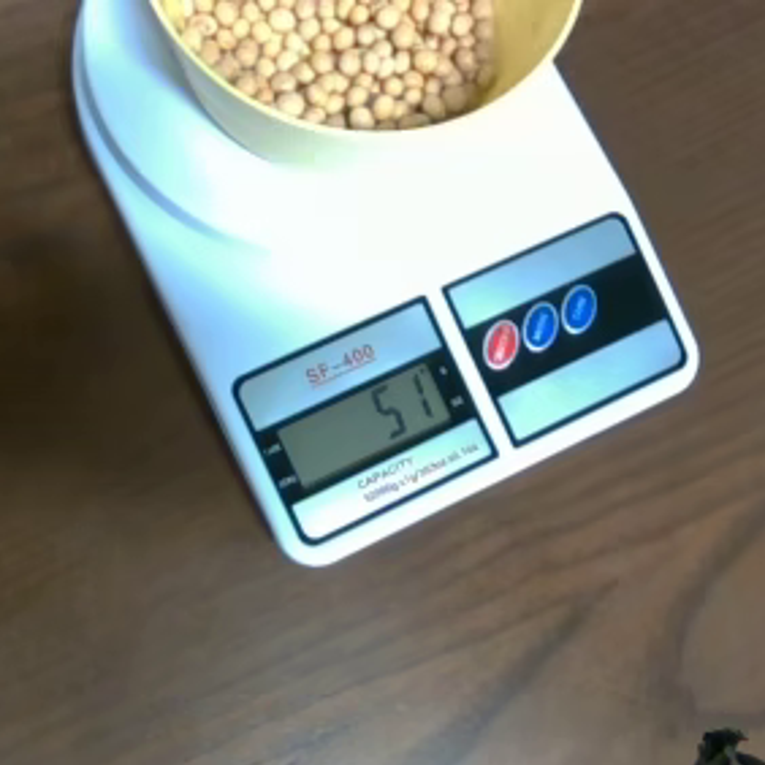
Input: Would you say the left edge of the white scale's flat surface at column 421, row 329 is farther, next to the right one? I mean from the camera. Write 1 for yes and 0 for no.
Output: 0
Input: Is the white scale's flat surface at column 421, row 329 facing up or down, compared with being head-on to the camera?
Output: up
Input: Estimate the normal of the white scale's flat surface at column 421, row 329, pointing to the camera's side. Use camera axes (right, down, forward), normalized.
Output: x=0.24, y=-0.19, z=-0.95
